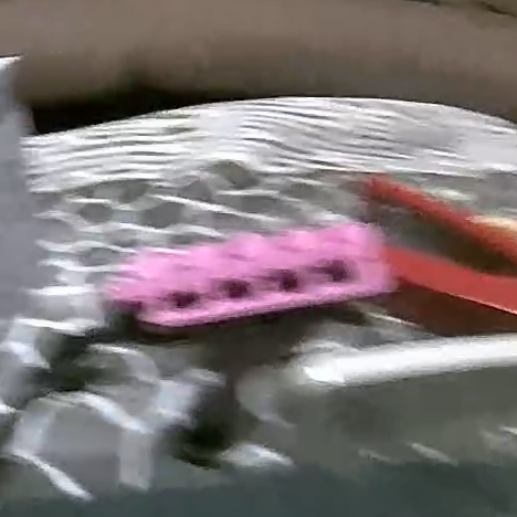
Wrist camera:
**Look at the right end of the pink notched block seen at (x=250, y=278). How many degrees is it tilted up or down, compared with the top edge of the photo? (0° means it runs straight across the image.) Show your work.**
Ends: right (x=390, y=259); left (x=110, y=305)
Result: Up by 9 deg.

